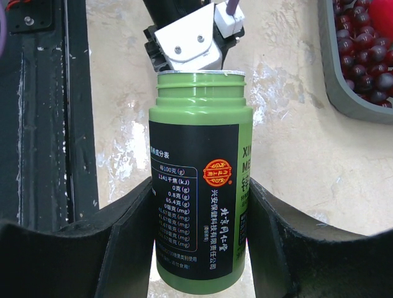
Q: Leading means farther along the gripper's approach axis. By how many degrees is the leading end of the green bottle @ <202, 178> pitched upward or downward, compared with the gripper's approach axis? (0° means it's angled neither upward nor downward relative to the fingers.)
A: upward by 52 deg
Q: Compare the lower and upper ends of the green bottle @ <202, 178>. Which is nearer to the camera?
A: the upper end
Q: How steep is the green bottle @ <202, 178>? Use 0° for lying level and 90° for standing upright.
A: 28 deg
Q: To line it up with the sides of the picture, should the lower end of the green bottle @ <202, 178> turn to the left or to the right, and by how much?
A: turn it to the left by 1 deg
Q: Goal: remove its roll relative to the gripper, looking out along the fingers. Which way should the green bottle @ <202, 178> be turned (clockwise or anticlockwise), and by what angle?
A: turn it clockwise by 1 deg
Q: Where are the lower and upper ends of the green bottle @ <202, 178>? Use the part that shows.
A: <204, 294> and <201, 71>
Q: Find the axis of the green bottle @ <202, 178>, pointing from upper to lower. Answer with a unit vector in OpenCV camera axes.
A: x=0.02, y=0.98, z=0.19
